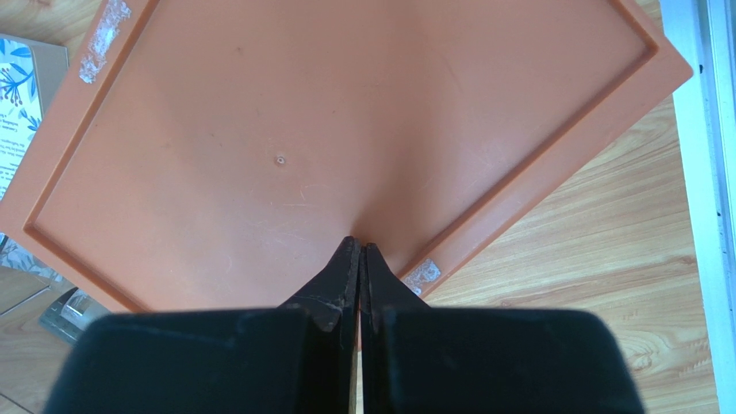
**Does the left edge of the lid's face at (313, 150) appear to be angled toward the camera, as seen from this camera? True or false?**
False

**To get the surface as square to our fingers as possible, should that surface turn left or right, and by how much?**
Turn it 7° right

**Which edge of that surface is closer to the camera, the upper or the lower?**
Upper

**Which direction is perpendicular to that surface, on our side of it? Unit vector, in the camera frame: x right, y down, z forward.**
x=-0.11, y=0.33, z=-0.94

